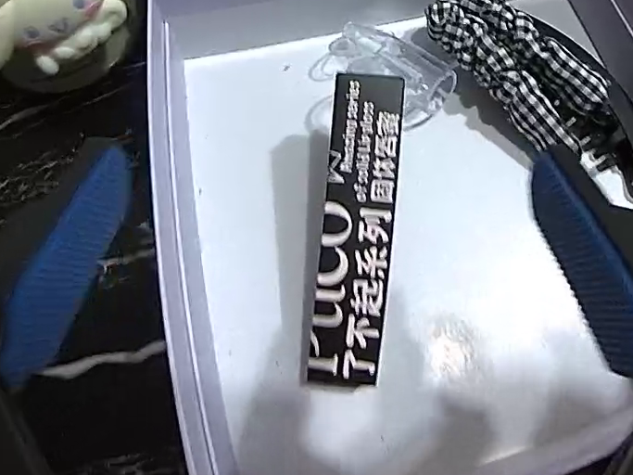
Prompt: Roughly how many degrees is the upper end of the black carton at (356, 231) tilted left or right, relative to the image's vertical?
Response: right by 5 degrees

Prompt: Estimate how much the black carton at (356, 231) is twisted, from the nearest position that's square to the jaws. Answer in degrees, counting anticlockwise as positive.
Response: -6

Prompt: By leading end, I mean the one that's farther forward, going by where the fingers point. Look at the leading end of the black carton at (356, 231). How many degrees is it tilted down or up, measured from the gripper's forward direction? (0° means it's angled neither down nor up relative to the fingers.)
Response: up by 56 degrees

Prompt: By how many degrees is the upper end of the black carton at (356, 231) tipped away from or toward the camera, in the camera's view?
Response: toward by 5 degrees

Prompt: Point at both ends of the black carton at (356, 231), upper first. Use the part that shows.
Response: (369, 72) and (340, 388)

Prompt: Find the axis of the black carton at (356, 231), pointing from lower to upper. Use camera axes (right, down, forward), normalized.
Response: [0.09, -0.99, -0.10]

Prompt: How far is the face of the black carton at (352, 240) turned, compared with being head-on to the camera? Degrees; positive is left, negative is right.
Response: 0

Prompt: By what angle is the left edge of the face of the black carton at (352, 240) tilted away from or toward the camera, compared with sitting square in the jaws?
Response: away by 4 degrees

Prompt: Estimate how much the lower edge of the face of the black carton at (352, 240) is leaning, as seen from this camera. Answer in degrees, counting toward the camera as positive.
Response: -6

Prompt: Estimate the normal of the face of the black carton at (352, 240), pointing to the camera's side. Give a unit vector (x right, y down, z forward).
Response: [-0.06, 0.10, -0.99]

